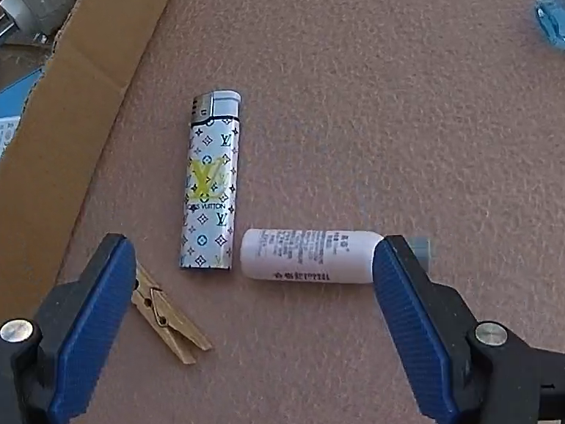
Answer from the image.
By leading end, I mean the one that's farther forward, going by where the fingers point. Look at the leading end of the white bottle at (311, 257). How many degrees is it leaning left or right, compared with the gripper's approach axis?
left by 75 degrees
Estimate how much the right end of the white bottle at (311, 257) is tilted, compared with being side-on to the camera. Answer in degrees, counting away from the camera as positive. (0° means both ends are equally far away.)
-8
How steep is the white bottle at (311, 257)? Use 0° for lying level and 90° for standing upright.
3 degrees
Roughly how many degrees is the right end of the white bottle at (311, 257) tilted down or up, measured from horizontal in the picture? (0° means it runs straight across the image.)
down by 3 degrees
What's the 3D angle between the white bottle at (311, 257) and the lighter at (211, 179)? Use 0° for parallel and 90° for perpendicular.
87 degrees
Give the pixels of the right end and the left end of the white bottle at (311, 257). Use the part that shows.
(382, 260) and (240, 252)
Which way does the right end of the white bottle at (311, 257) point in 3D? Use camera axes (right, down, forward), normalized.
[0.98, 0.05, -0.20]
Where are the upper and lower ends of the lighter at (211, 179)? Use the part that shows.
(220, 89) and (204, 270)
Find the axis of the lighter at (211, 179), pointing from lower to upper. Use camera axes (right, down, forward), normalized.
[0.04, -0.98, 0.20]
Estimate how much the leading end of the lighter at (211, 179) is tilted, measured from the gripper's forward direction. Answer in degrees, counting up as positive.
53
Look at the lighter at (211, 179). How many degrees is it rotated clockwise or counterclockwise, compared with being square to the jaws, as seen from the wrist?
clockwise by 4 degrees
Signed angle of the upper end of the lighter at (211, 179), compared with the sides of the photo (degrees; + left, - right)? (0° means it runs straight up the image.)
-5
